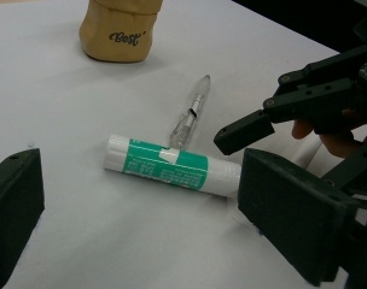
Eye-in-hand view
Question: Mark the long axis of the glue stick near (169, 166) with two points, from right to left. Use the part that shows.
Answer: (238, 184) and (106, 150)

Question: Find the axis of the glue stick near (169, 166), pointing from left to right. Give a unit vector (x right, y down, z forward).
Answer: (0.94, 0.25, 0.24)

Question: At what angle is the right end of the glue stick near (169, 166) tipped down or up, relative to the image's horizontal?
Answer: Down by 14 deg.

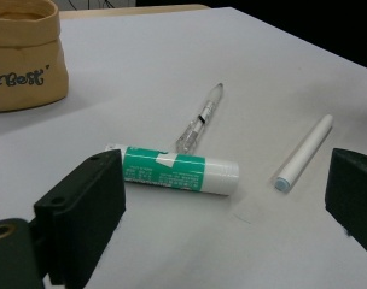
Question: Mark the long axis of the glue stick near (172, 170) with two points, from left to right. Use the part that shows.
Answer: (104, 159) and (237, 181)

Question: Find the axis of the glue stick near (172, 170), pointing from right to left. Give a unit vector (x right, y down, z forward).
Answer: (-0.98, -0.17, -0.02)

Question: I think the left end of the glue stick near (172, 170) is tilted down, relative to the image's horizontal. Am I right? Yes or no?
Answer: No.

